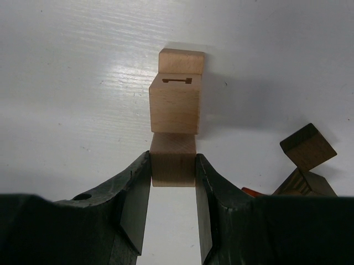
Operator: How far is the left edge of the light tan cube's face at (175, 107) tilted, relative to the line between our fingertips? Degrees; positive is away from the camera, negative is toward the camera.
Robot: 3
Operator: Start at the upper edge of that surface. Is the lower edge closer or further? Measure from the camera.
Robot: Further.
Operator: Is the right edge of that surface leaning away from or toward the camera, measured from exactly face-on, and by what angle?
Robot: Toward the camera by 6°.
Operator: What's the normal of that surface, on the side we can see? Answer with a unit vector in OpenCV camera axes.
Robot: (-0.09, 0.48, -0.87)
